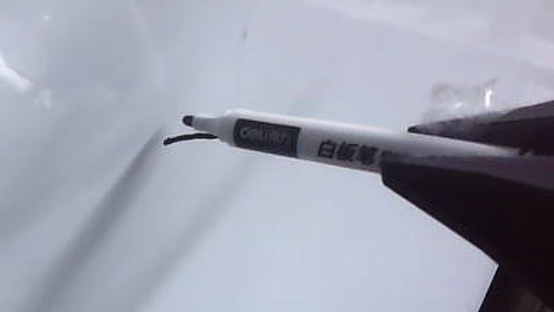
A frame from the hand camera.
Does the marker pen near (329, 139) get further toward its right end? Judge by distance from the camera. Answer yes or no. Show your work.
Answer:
Ends: right (518, 158); left (166, 123)
Axis, left to right (right, down, forward): [0.87, 0.13, -0.47]
Result: no
